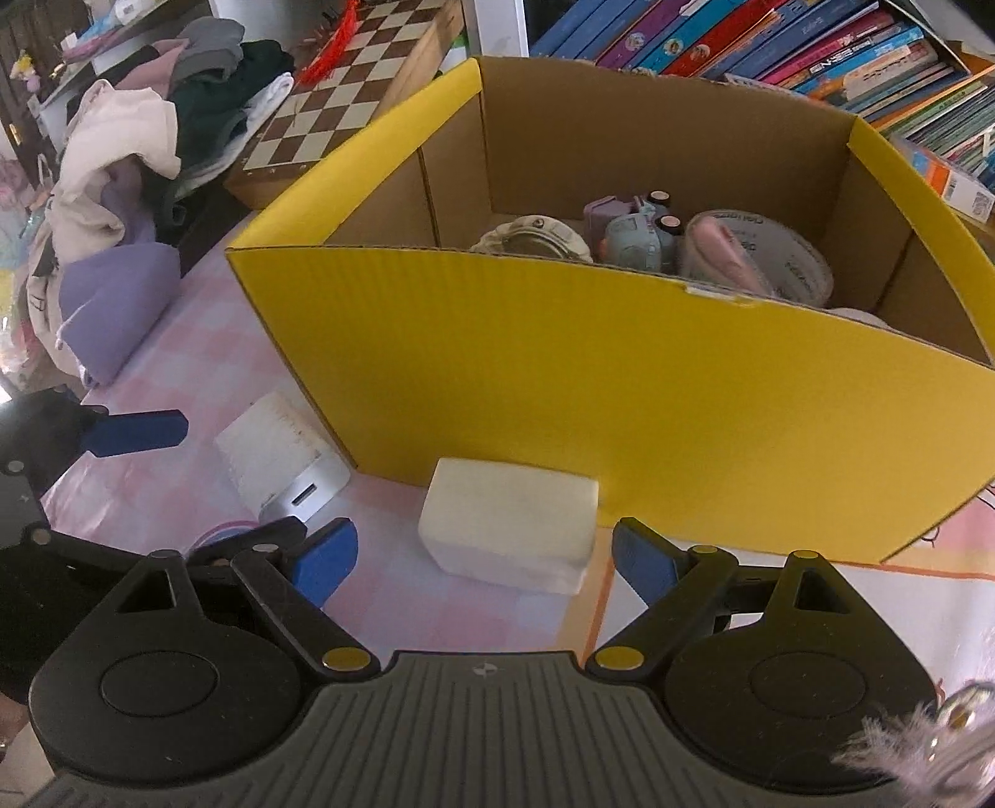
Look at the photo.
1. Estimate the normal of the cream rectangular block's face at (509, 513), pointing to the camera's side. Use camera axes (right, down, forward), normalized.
(-0.14, -0.48, -0.87)
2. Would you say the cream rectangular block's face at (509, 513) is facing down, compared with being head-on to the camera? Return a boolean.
false
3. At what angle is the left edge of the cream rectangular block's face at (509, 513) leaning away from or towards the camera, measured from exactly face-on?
away by 7 degrees
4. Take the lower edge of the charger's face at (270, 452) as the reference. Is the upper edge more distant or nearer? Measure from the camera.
more distant
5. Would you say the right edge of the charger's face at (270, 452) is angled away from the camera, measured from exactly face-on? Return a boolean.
false
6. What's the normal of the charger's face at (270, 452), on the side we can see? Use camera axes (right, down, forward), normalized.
(-0.08, -0.54, -0.84)
